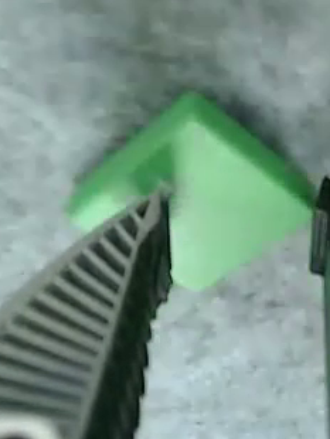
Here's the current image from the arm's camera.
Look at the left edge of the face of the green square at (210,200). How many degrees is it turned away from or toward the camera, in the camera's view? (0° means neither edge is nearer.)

1 degree away from the camera.

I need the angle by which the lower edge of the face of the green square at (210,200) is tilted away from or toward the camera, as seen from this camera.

46 degrees away from the camera.

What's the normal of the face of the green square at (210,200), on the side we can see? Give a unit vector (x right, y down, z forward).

[-0.07, 0.74, -0.67]

